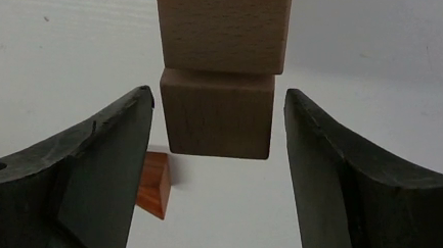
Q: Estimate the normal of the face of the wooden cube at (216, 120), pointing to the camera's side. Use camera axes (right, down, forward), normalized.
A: [-0.11, 0.72, -0.68]
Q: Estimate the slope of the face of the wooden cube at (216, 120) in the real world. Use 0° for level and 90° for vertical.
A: 2 degrees.
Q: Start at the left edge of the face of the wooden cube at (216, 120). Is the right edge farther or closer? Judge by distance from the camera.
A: Closer.
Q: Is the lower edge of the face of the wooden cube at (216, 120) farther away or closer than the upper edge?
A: Farther away.
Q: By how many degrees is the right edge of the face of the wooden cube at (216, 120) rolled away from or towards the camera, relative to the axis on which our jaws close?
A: Towards by 4 degrees.
